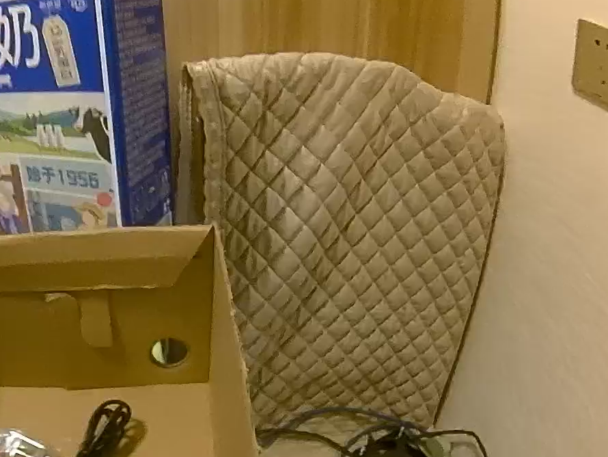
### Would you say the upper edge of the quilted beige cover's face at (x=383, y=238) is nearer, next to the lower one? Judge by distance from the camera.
yes

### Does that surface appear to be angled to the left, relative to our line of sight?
no

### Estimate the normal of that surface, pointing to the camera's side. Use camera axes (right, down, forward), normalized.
x=0.33, y=0.35, z=-0.87

